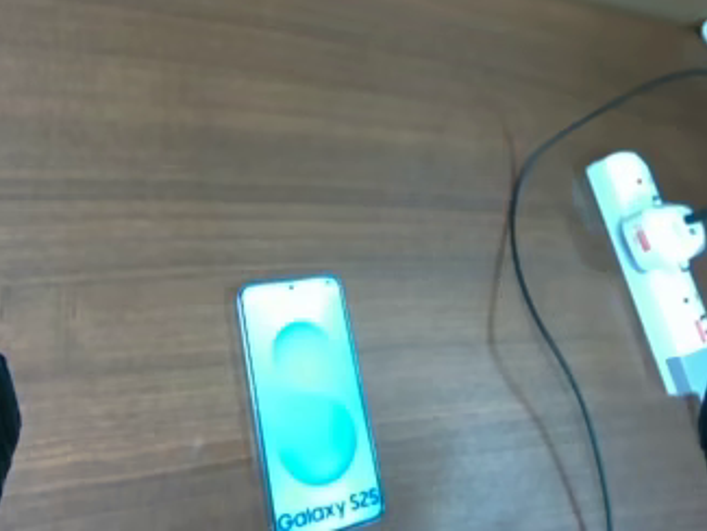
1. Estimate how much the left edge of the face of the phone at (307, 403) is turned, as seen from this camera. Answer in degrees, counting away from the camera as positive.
-23
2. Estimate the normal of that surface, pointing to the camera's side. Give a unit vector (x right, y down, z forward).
(0.45, -0.24, -0.86)
